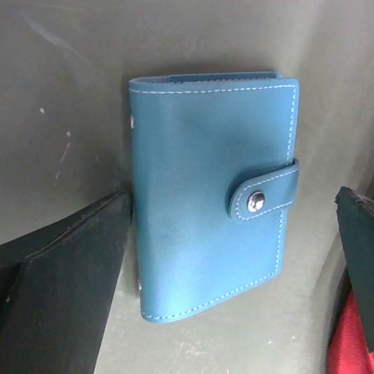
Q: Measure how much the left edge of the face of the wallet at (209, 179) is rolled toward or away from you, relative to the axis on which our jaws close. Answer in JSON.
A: {"direction": "toward", "degrees": 32}
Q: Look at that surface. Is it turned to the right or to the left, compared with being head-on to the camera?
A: right
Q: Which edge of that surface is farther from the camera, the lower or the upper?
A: the lower edge
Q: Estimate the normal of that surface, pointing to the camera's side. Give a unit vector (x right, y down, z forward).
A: (0.42, 0.36, -0.84)
